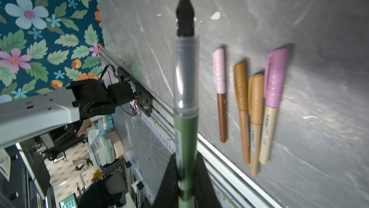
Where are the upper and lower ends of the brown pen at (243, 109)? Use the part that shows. (239, 61) and (247, 163)
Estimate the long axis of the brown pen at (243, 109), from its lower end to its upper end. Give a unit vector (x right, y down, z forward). x=-0.18, y=-0.91, z=-0.37
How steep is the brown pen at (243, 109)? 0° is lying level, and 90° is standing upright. 2 degrees
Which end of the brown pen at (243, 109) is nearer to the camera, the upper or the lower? Upper
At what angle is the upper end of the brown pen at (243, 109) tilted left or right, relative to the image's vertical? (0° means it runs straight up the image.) 5 degrees left
